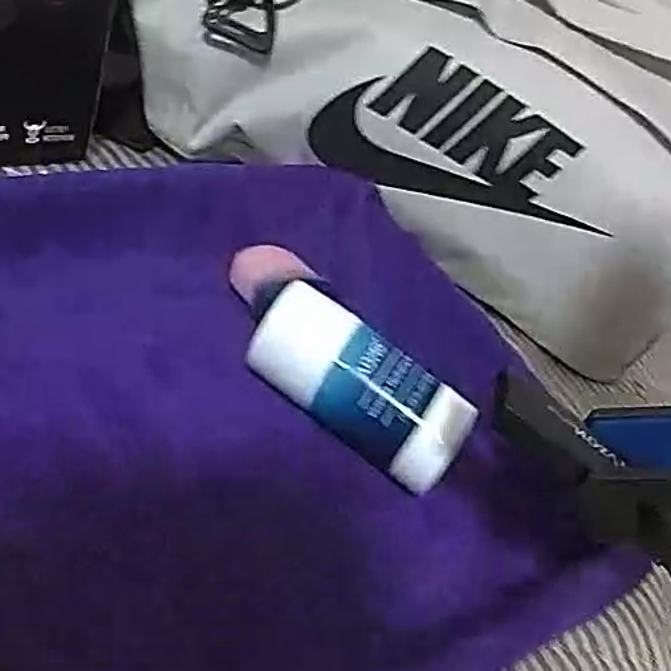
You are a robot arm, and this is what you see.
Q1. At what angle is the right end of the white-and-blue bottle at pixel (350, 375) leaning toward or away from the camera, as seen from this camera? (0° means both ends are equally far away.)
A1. 5° toward the camera

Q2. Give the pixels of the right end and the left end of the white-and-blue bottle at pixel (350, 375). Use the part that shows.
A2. (451, 465) and (244, 290)

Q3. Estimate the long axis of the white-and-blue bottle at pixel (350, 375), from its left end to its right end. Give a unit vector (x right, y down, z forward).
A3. (0.79, 0.60, -0.12)

